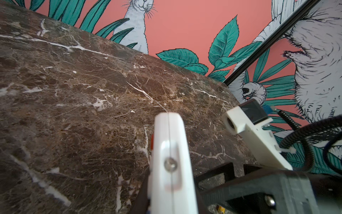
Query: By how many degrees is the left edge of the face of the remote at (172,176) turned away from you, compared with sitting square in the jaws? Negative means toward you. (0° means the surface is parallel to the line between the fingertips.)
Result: 0
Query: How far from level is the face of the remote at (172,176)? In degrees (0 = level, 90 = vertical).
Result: 31 degrees
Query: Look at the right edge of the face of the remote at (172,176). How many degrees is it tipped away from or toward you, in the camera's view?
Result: 2 degrees away
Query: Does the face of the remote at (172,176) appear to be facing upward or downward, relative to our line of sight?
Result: up
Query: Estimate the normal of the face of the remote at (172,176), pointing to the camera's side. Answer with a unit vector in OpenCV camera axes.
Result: x=0.02, y=-0.60, z=-0.80
